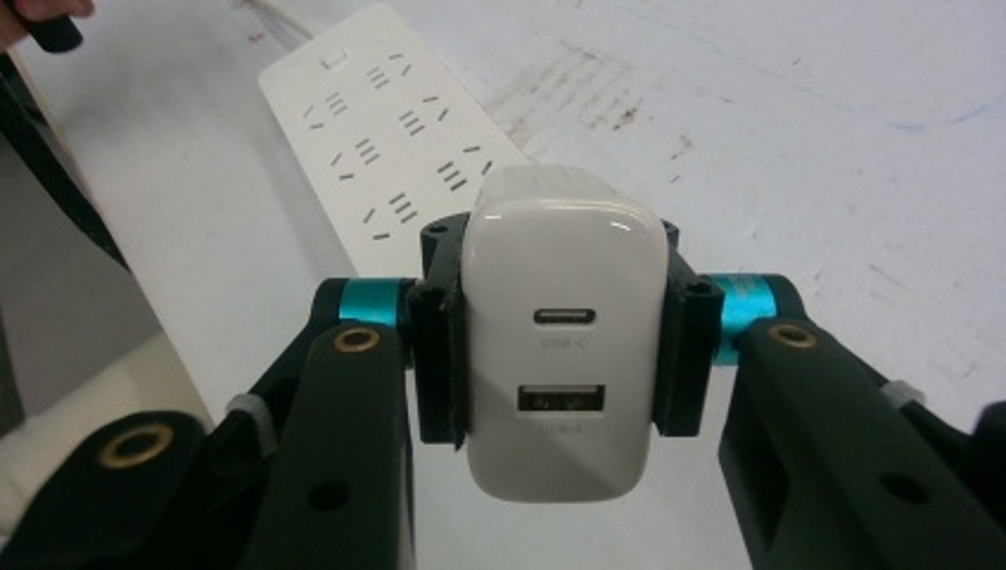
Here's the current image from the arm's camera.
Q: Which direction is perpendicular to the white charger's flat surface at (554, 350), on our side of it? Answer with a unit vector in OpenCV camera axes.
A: (-0.06, 0.30, -0.95)
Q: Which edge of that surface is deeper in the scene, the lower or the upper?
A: The lower edge.
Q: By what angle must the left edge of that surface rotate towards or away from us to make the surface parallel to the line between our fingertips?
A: Turn it 4 degrees towards us.
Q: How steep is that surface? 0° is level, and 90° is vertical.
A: 45 degrees.
